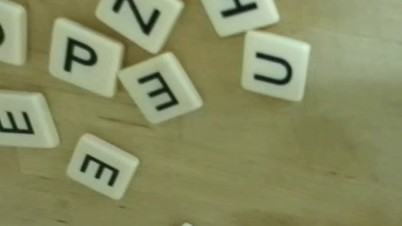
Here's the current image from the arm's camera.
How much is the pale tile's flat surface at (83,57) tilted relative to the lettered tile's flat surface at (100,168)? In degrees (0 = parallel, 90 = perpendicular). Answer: 1 degree
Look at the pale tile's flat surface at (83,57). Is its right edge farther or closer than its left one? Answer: Closer
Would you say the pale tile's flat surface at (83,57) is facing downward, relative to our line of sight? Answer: Yes
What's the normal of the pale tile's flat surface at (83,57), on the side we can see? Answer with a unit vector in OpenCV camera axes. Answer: [-0.37, 0.40, -0.84]
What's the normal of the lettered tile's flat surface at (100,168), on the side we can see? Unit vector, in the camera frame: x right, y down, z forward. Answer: [-0.37, 0.38, -0.85]
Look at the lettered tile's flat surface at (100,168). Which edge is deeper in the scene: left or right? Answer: Left
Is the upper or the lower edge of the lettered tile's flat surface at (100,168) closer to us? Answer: Upper
